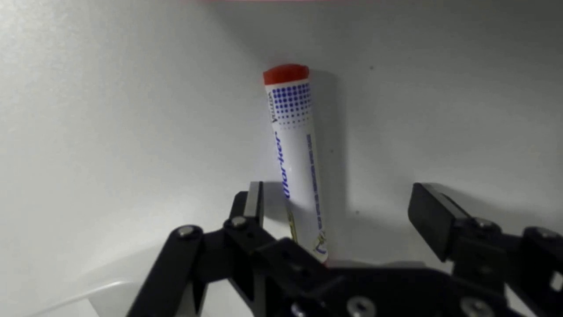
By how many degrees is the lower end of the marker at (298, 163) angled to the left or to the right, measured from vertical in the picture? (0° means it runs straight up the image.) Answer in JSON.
{"direction": "right", "degrees": 8}

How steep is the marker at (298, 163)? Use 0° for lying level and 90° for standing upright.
0°.

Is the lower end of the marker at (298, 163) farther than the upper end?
Yep.

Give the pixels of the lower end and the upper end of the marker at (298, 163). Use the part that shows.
(312, 264) and (285, 64)

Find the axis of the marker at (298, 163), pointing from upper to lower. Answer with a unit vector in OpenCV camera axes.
x=0.15, y=0.95, z=0.29

